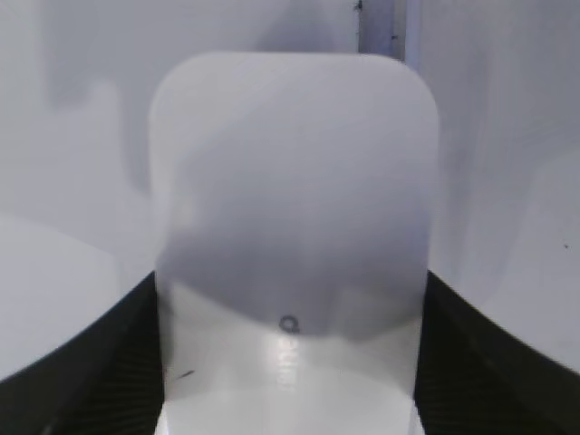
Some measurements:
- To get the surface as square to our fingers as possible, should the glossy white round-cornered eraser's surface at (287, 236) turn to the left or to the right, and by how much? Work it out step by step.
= Normal (right, down, forward): (-0.03, 0.25, -0.97)
Fingers: (-0.02, -0.45, 0.89)
Result: turn it to the right by 3 degrees
